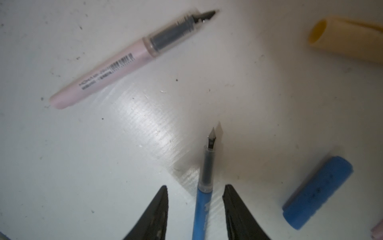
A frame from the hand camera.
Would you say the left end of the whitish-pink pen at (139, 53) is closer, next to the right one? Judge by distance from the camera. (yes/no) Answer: No.
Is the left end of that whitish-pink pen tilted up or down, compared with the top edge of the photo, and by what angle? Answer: Down by 31 degrees.
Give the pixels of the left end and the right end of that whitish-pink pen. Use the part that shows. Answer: (52, 106) and (215, 8)
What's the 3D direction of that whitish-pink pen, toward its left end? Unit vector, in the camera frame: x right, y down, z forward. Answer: [-0.89, 0.43, 0.15]
